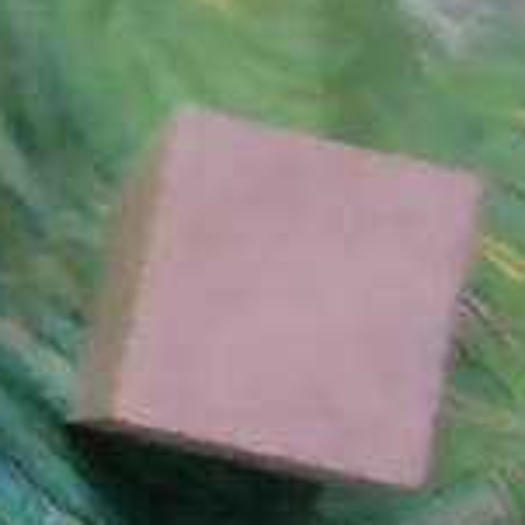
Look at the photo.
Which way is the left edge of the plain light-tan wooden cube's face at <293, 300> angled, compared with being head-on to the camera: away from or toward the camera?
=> Toward
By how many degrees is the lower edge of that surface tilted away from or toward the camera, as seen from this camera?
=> Toward by 7 degrees
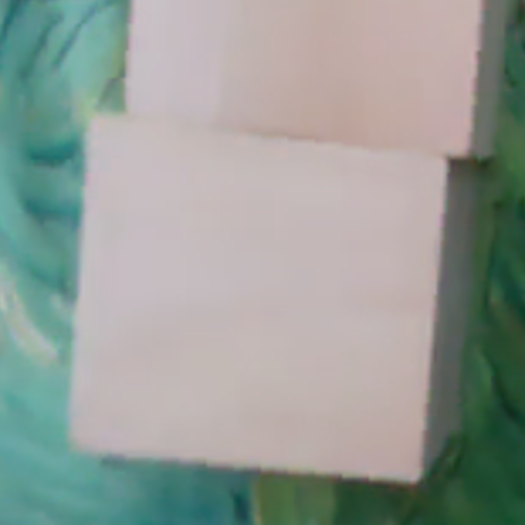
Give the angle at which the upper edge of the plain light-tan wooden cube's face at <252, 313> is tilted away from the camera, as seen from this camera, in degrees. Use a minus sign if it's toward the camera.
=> -2
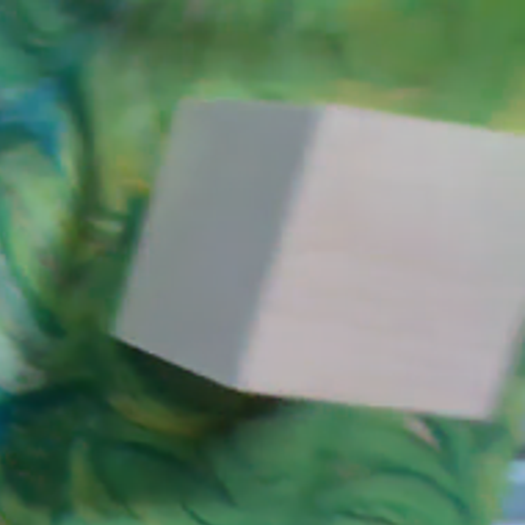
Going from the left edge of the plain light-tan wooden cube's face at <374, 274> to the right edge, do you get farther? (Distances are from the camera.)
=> Yes
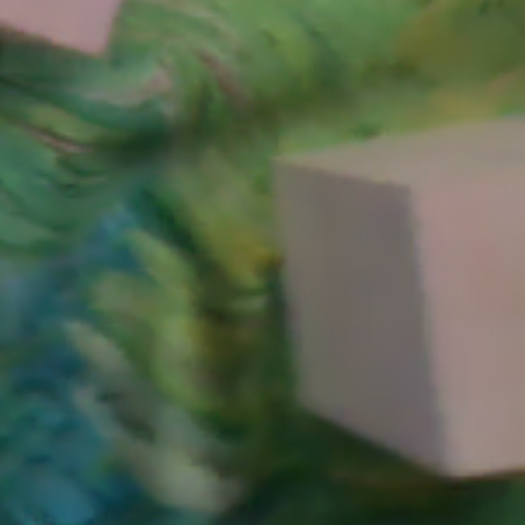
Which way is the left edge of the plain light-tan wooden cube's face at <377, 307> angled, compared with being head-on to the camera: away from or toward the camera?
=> Away
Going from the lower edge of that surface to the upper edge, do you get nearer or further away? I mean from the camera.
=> Nearer
